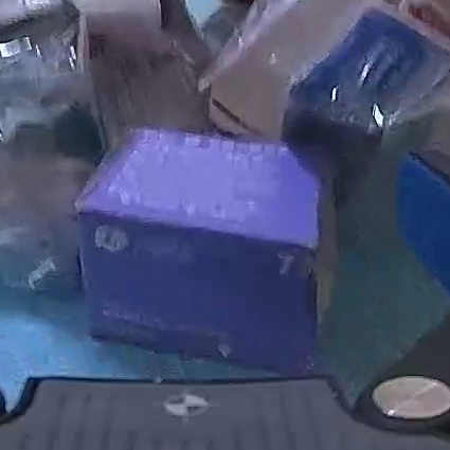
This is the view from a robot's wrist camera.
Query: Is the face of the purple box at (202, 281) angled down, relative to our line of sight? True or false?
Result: true
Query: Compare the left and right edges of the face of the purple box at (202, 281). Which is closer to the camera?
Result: right
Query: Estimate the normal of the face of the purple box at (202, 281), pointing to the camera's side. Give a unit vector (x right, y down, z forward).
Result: x=-0.21, y=0.57, z=-0.79
